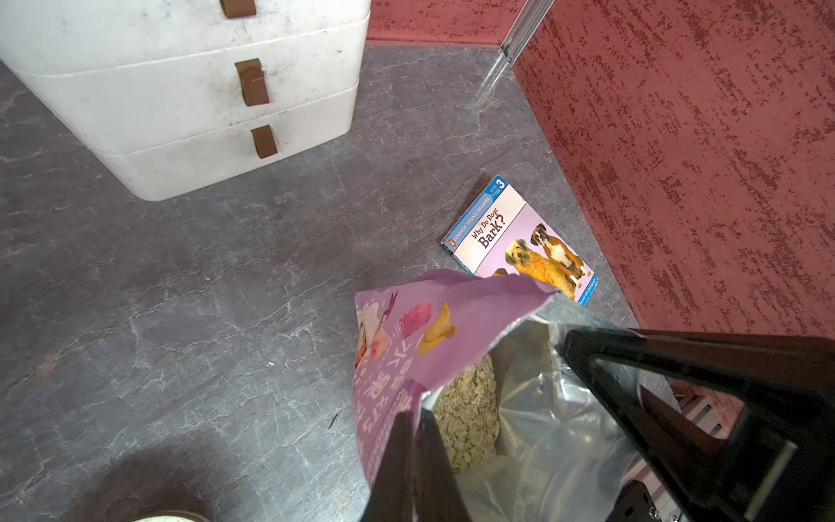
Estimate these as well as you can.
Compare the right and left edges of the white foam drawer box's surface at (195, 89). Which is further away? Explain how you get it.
Normal (right, down, forward): x=0.56, y=0.82, z=-0.09
Result: The right edge
